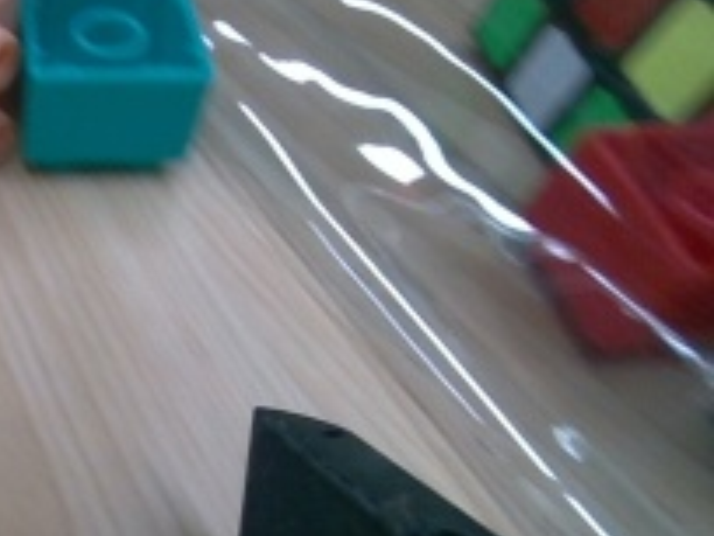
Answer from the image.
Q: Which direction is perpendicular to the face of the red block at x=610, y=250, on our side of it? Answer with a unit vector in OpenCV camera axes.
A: x=-0.85, y=0.08, z=-0.52
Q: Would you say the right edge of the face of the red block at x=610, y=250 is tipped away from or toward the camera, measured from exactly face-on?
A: Toward.
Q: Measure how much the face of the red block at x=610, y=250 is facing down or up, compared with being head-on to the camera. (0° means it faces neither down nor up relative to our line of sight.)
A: Down by 5 degrees.
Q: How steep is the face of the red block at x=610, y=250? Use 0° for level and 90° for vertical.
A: 89 degrees.
